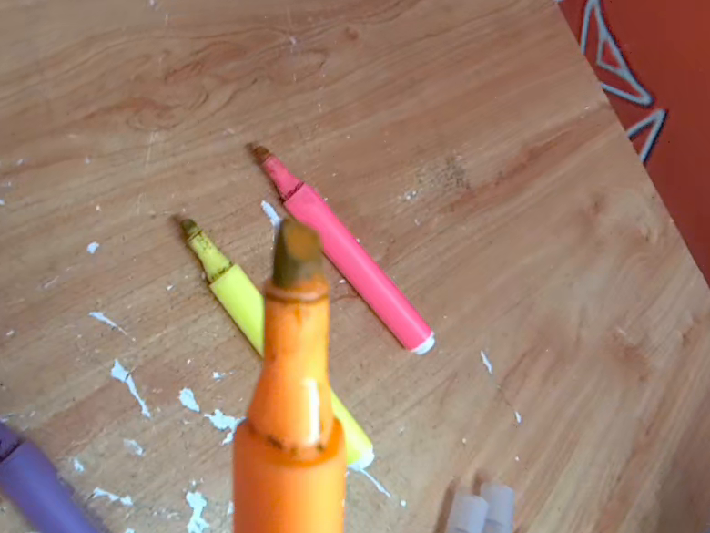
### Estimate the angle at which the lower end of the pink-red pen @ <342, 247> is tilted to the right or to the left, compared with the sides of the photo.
To the right by 40°

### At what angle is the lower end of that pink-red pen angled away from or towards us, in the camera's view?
Away from us by 12°

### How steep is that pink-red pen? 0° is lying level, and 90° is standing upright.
1°

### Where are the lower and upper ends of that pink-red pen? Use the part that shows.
<428, 351> and <256, 144>

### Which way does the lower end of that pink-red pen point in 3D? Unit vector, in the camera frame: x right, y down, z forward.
x=0.64, y=0.73, z=0.23

